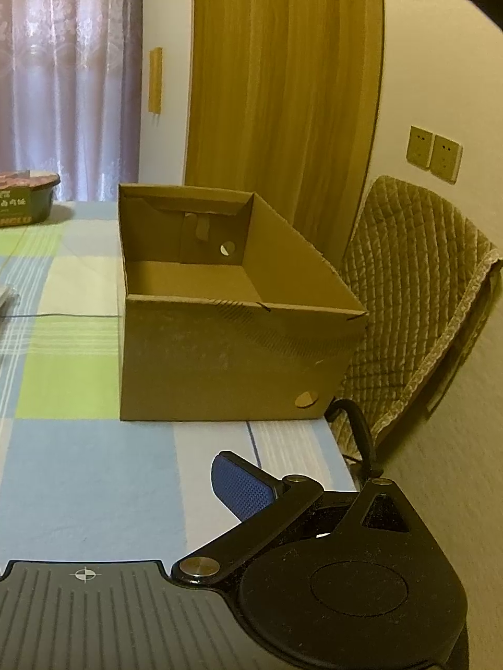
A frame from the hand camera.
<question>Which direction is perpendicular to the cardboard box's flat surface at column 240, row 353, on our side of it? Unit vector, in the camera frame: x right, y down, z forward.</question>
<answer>x=0.27, y=0.60, z=-0.76</answer>
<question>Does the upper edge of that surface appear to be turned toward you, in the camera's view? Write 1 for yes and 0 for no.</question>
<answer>1</answer>
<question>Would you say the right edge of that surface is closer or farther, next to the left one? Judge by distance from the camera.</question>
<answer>Farther.</answer>
